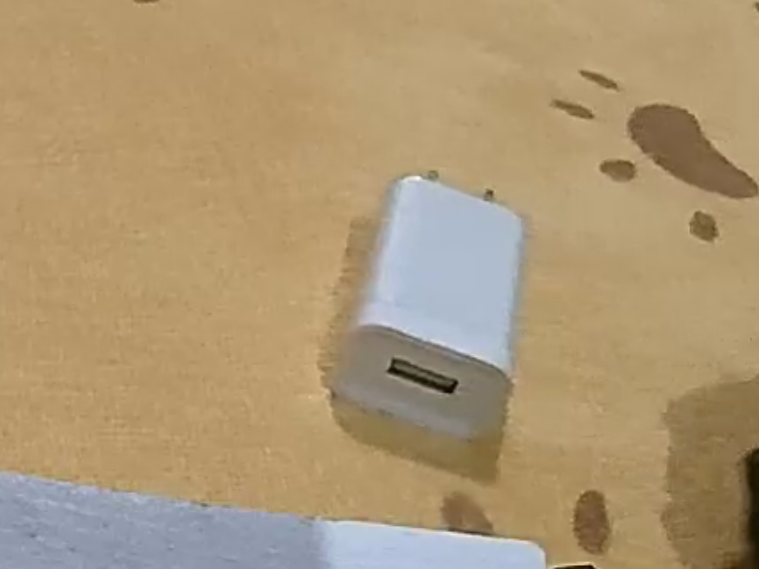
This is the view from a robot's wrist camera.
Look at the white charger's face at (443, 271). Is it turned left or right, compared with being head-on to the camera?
Right.

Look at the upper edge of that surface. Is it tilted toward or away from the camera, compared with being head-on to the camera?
Away from the camera.

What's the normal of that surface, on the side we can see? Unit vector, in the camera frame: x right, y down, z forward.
(0.29, -0.69, -0.67)

